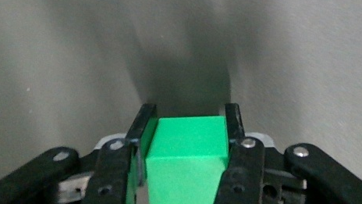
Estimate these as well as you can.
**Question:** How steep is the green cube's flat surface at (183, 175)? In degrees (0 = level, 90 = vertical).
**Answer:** 4°

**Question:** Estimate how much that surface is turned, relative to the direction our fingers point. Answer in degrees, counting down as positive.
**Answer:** 4

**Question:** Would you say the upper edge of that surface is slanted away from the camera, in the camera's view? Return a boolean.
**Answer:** false

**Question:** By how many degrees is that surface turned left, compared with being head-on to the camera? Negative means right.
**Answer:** 6

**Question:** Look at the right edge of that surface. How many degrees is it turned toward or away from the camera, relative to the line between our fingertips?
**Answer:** 1° toward

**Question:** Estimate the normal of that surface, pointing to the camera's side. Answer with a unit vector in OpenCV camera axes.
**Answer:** [-0.10, 0.41, -0.90]

